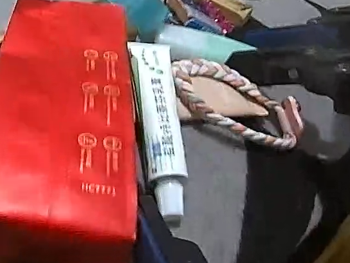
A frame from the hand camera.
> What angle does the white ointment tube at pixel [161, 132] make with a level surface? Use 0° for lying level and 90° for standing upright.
11°
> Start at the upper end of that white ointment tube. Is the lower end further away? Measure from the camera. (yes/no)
no
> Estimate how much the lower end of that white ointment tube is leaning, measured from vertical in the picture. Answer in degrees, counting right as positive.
8
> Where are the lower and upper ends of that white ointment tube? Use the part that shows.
[172, 225] and [146, 39]
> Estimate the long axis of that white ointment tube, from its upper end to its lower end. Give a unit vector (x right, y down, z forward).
[0.15, 0.86, -0.49]
